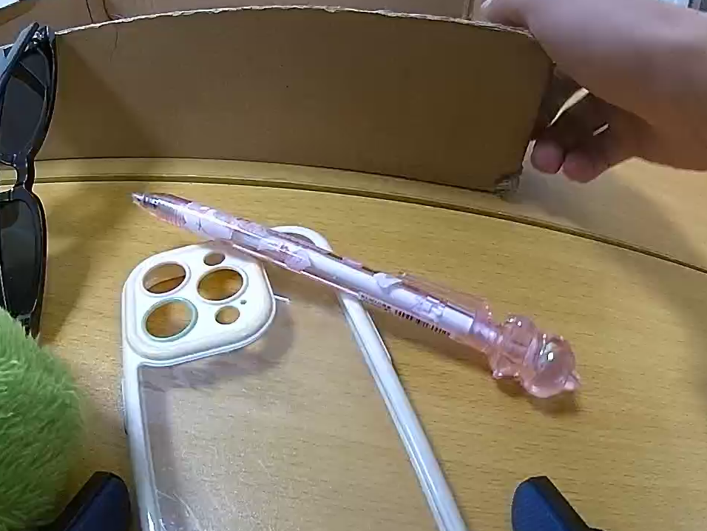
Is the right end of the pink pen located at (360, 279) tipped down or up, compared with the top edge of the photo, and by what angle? down by 22 degrees
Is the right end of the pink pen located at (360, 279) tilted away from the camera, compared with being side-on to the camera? no
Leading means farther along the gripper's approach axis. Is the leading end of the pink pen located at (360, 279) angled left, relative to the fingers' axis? yes
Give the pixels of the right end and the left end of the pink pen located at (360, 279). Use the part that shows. (582, 377) and (132, 195)
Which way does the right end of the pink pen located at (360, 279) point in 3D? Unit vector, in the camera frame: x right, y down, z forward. (0.90, 0.35, -0.26)
